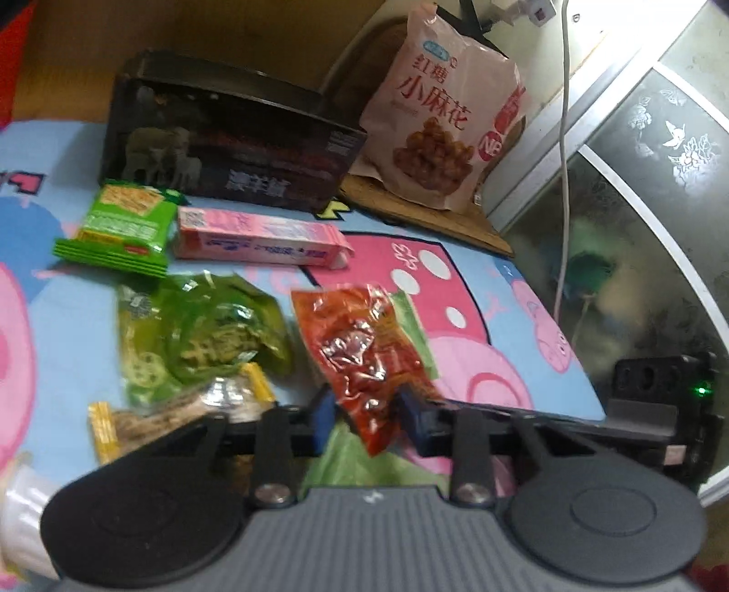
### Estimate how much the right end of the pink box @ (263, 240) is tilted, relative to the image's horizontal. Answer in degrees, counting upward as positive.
-7

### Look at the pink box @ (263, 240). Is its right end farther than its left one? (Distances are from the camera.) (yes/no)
yes

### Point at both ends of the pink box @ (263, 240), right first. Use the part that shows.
(352, 253) and (175, 230)

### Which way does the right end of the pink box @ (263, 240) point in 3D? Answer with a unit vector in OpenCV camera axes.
x=0.76, y=0.04, z=0.65

